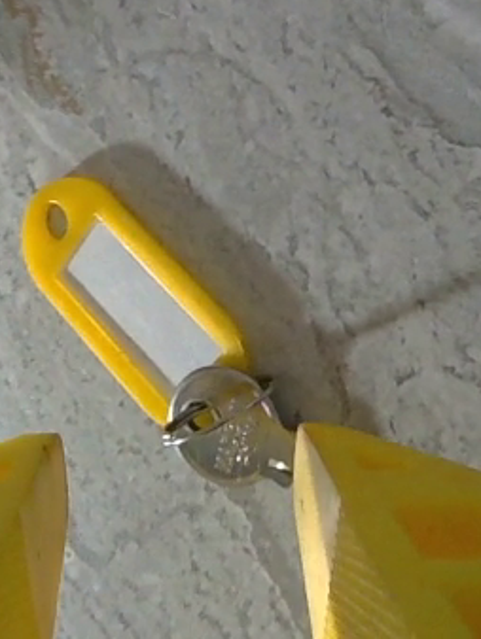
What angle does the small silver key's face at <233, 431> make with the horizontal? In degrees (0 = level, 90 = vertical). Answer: 8°
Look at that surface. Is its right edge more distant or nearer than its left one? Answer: nearer
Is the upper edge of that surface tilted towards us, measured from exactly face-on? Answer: yes
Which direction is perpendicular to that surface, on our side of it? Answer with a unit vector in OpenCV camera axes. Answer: x=-0.38, y=0.31, z=-0.87
